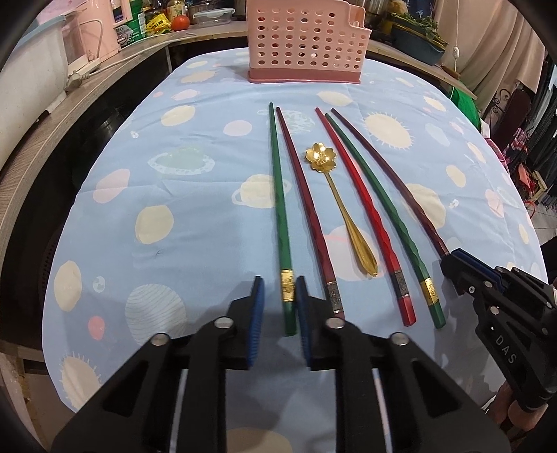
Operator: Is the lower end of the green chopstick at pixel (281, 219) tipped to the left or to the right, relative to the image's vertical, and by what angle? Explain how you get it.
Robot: Ends: lower (291, 335); upper (270, 102)
Result: 5° to the right
